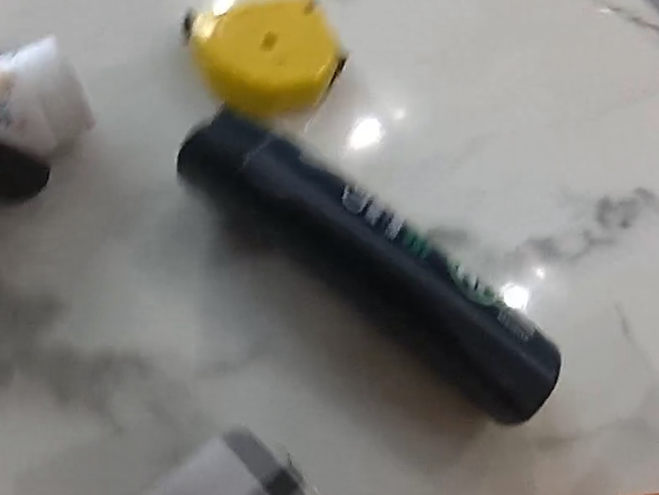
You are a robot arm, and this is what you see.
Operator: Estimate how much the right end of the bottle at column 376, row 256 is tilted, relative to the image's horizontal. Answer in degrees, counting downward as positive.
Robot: 38
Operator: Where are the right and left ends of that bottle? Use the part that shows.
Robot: column 547, row 398 and column 194, row 127
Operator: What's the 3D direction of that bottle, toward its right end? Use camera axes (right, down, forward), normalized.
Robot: [0.80, 0.60, -0.04]
